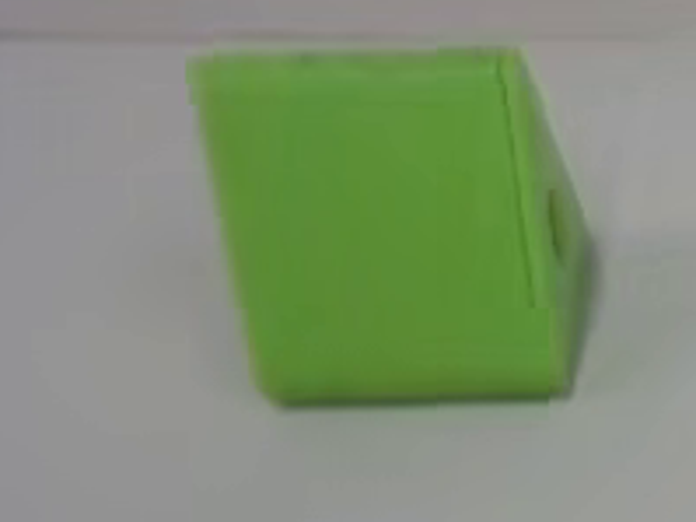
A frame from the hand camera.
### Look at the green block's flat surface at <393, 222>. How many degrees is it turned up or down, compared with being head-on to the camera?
8° down.

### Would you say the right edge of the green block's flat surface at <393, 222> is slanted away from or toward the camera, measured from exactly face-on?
Toward.

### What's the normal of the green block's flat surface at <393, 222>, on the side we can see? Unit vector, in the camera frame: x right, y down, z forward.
x=-0.26, y=0.15, z=-0.95

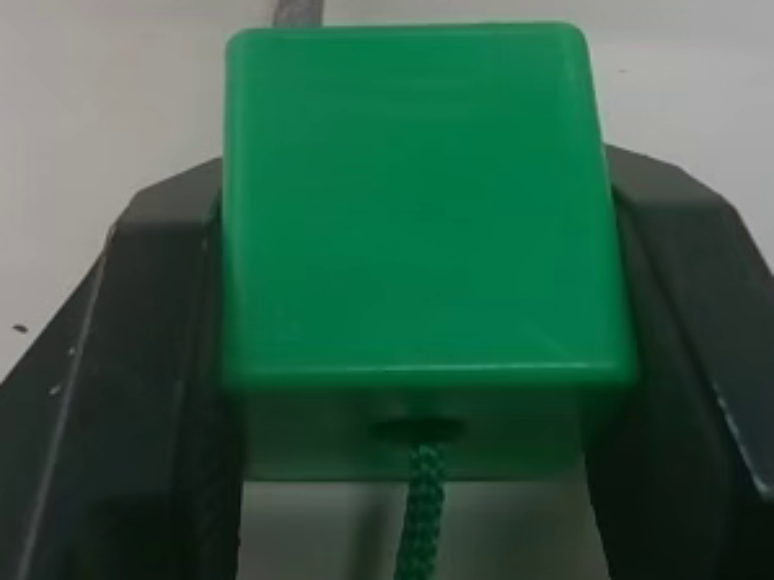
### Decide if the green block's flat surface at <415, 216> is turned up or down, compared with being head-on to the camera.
Up.

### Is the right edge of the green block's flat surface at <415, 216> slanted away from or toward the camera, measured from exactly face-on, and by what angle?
3° away.

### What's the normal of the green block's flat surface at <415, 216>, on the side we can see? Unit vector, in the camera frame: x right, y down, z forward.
x=0.02, y=-0.33, z=-0.94

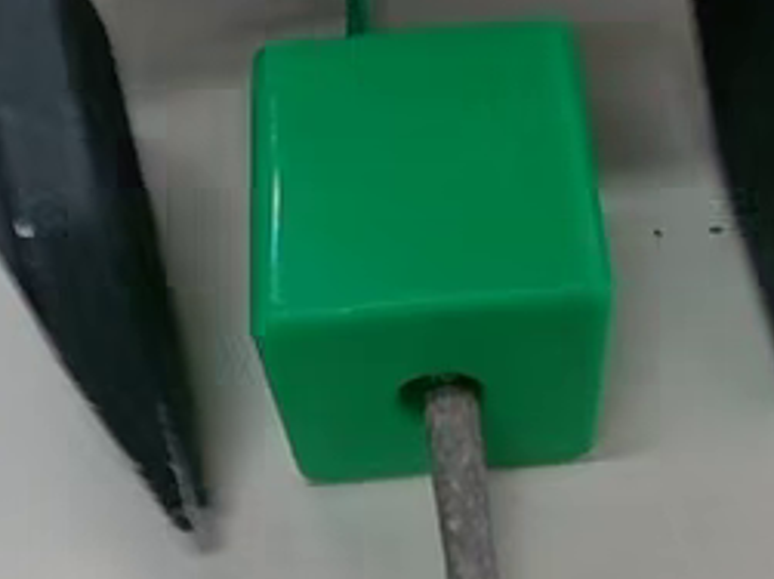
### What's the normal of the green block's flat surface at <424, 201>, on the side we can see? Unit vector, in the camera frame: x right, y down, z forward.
x=-0.07, y=-0.54, z=-0.84

